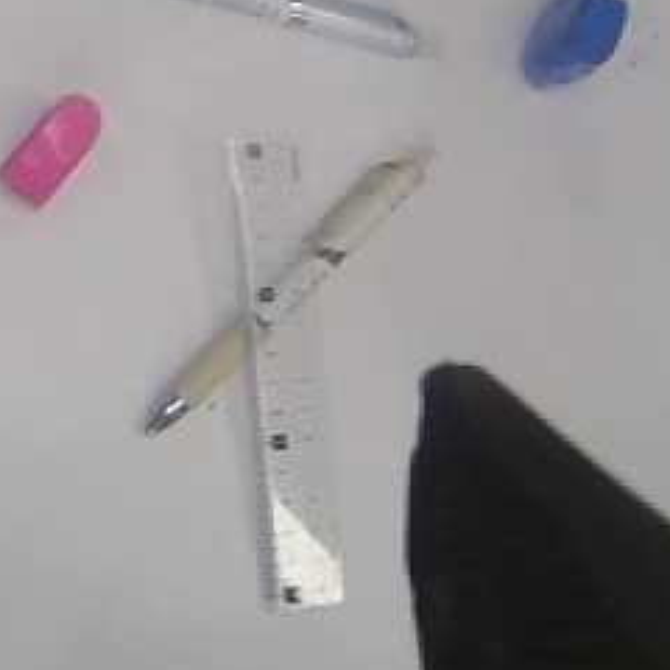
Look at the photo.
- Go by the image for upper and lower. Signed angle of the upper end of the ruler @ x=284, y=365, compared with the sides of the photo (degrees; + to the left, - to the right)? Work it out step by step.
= Ends: upper x=262, y=138; lower x=309, y=609
Result: 6
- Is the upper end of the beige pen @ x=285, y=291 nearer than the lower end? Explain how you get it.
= Ends: upper x=423, y=150; lower x=148, y=432
Axis, lower to upper (right, down, forward): (0.66, -0.70, 0.28)
Result: No
